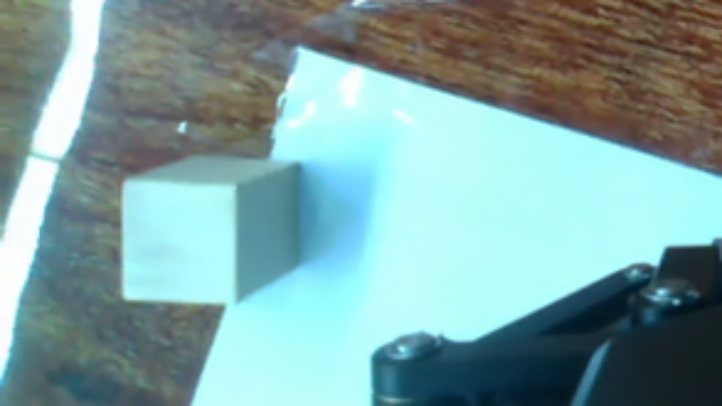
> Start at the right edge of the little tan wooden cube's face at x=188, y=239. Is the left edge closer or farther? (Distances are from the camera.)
Farther.
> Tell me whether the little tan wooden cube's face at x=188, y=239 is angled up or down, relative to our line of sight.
Down.
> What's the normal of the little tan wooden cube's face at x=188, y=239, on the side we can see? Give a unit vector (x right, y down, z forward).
x=-0.40, y=0.23, z=-0.89
